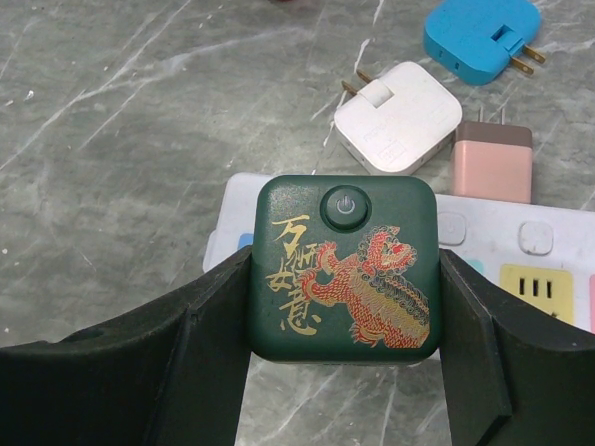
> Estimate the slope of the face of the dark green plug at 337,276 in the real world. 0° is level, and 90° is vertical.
4°
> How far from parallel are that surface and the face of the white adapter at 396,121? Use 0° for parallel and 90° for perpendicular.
6°
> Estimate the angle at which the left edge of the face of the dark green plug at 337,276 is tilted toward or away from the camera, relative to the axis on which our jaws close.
Toward the camera by 1°
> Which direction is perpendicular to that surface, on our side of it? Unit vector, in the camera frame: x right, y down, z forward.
x=-0.15, y=-0.22, z=-0.96
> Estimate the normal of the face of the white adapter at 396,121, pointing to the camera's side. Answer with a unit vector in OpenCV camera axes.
x=-0.18, y=-0.31, z=-0.93
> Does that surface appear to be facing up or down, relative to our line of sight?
Up
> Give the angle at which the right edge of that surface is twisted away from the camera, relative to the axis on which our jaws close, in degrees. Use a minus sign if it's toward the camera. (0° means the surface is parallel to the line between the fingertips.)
-2
